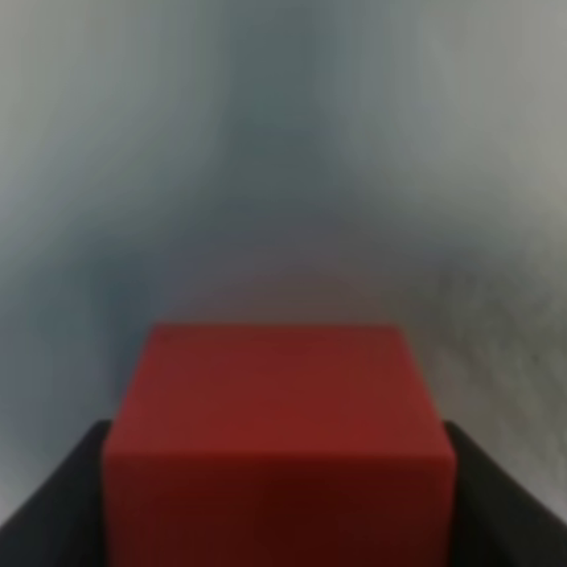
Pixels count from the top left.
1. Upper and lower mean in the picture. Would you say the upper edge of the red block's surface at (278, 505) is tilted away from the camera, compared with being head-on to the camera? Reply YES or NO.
NO
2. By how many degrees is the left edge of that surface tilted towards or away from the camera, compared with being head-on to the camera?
Towards the camera by 2 deg.
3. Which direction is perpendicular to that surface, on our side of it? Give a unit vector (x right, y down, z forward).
x=0.04, y=0.20, z=-0.98
